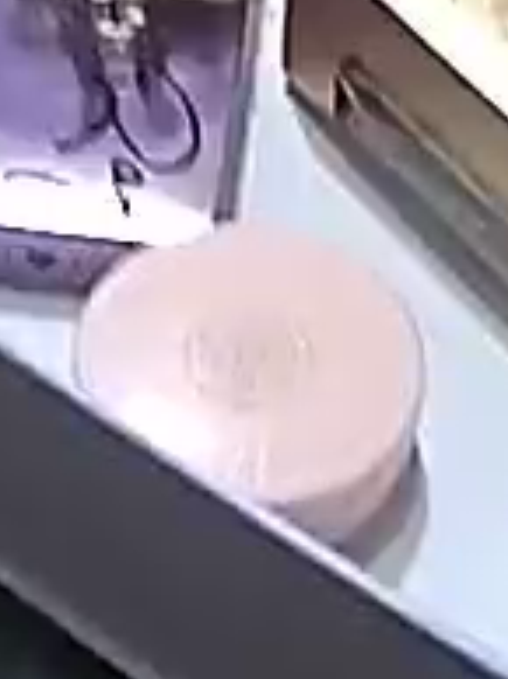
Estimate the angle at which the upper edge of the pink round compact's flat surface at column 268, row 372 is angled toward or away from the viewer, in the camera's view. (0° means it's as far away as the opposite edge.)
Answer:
Away by 35°.
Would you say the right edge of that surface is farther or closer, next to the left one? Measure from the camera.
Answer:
Farther.
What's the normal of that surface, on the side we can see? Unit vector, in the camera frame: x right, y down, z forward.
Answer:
(0.11, -0.58, -0.80)
